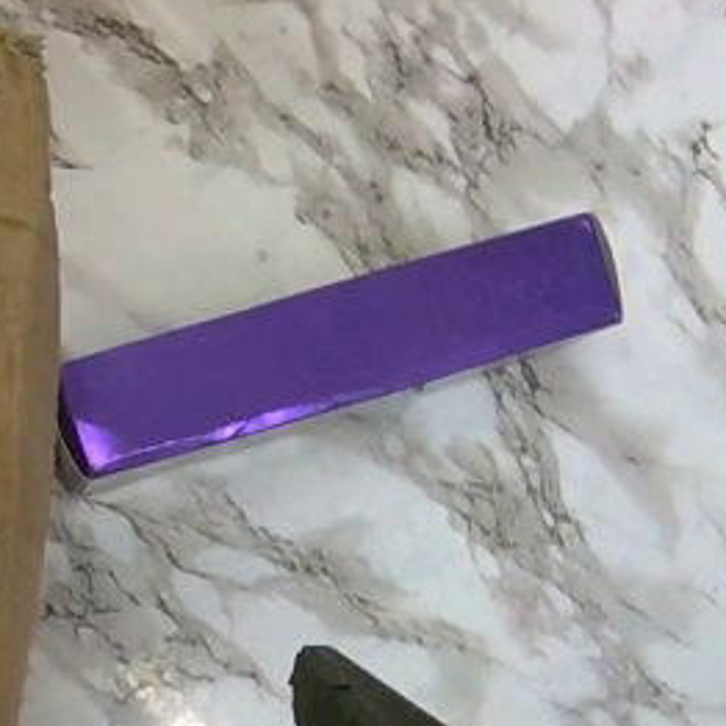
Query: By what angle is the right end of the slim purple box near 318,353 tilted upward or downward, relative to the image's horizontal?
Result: Up by 17 degrees.
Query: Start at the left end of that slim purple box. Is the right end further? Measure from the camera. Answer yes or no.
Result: Yes.
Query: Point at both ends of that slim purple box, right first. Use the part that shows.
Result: 613,264 and 54,433
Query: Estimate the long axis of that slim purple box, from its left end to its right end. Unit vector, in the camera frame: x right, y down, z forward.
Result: [0.90, -0.26, 0.35]
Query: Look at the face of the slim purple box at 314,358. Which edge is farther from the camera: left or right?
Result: Right.
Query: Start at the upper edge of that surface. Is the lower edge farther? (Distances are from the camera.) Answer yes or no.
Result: No.
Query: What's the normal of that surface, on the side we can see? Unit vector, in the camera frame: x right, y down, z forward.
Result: [0.29, -0.25, -0.93]
